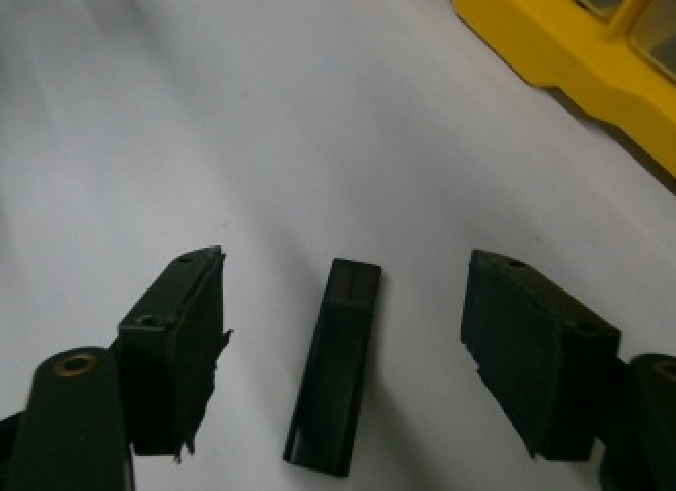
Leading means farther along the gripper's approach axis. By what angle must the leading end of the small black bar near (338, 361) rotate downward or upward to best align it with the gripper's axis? Turn it 49° down.
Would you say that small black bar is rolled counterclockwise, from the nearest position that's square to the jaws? No.
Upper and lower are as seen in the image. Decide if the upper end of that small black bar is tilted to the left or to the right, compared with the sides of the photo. Right.
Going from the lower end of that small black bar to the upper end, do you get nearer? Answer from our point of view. No.
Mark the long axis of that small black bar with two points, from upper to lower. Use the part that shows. (356, 261) and (318, 470)
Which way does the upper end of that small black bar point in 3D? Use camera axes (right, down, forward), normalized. (0.18, -0.90, 0.40)
